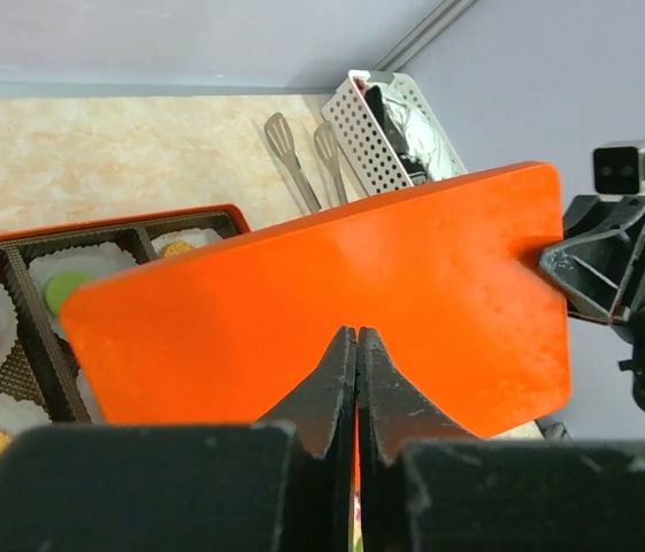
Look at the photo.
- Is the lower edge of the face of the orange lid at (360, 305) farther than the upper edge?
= yes
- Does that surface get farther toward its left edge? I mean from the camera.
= no
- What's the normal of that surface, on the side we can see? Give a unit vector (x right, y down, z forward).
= (0.26, 0.26, -0.93)
